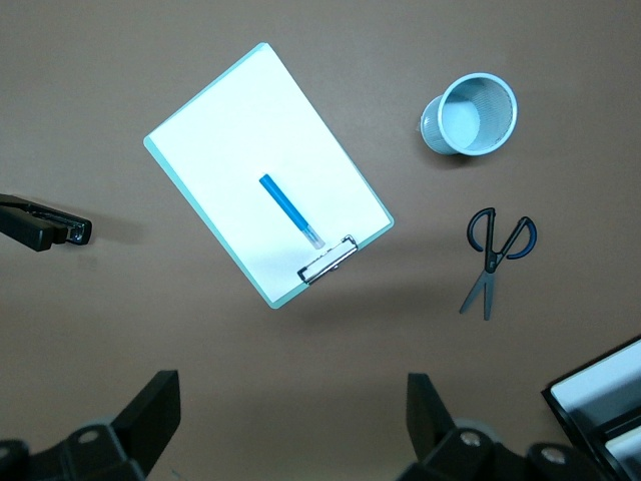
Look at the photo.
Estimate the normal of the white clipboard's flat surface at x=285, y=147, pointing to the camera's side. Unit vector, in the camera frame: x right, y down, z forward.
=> (-0.05, 0.15, -0.99)
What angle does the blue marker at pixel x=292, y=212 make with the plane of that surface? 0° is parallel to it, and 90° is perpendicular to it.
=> 4 degrees
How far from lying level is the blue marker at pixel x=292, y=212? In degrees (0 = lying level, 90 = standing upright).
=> 3 degrees
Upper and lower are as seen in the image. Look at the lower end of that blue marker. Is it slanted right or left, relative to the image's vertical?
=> Right
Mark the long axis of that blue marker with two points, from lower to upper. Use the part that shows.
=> x=321, y=247 and x=262, y=176
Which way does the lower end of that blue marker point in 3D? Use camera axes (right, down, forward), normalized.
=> (0.63, 0.76, 0.15)
